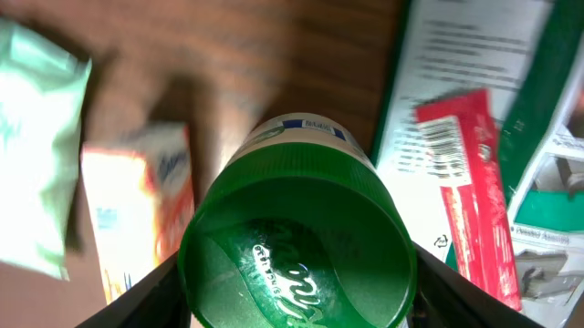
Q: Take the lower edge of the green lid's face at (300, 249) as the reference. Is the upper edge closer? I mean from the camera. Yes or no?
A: Yes.
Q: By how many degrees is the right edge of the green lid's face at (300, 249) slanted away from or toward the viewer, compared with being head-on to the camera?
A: 0 degrees.
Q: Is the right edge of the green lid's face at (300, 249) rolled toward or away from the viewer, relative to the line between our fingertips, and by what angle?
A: Toward the viewer by 2 degrees.
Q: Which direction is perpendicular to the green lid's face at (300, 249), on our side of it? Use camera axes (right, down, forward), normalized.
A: [-0.02, 0.26, -0.97]
